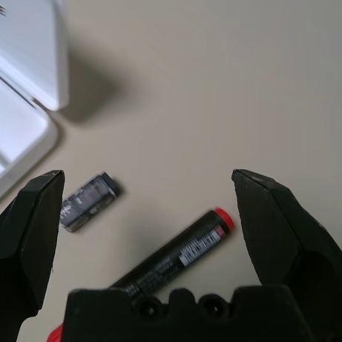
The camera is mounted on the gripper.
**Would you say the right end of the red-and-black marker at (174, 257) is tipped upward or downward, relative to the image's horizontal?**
upward

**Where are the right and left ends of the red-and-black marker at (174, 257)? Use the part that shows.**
(229, 216) and (117, 299)

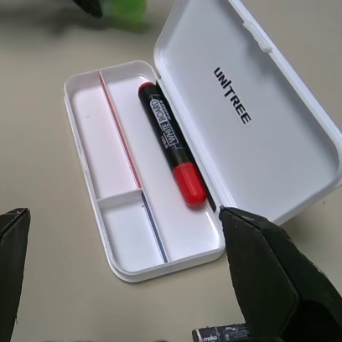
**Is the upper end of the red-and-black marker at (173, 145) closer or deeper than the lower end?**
deeper

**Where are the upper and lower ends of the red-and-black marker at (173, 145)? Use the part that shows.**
(145, 82) and (200, 205)

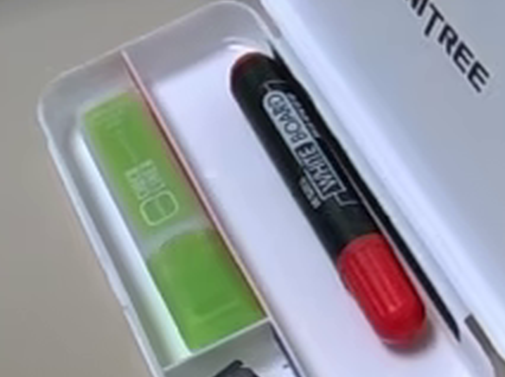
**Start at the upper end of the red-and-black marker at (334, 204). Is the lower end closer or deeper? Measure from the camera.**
closer

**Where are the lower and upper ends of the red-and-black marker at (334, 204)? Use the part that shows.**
(412, 342) and (249, 53)

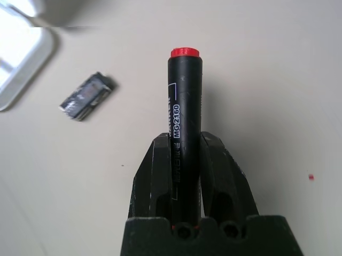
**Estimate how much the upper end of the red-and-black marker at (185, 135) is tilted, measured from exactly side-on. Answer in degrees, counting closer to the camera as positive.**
6

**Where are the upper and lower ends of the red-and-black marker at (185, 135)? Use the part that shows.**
(185, 47) and (184, 225)

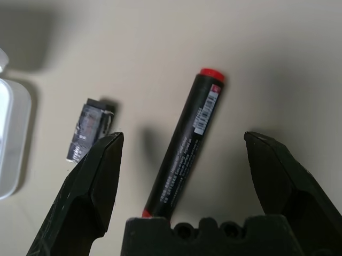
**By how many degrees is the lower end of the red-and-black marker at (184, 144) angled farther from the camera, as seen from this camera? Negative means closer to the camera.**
5

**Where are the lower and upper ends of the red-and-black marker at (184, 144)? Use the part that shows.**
(154, 221) and (212, 69)

